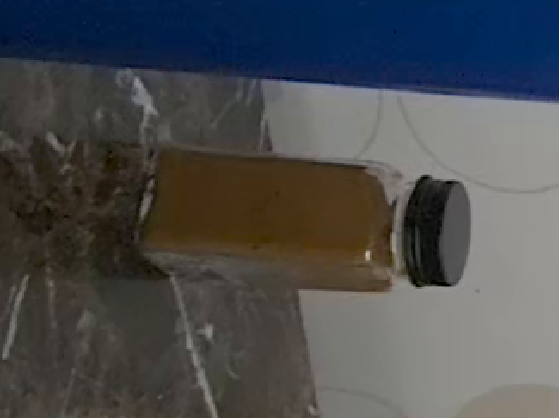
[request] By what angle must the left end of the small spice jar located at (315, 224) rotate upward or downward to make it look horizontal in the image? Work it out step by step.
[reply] Ends: left (139, 207); right (470, 239)
Result: Turn it downward by 6 degrees
